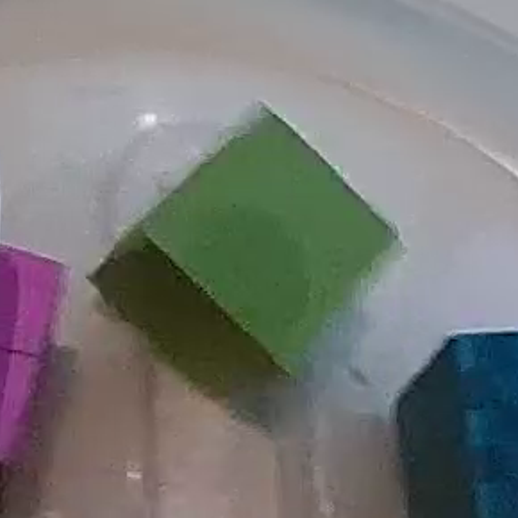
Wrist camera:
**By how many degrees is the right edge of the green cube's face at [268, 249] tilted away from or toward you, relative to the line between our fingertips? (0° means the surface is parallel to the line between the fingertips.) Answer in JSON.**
{"direction": "away", "degrees": 15}

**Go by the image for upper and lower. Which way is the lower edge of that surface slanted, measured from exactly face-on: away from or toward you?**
toward

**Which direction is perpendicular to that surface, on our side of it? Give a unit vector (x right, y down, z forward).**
(0.28, -0.26, -0.92)

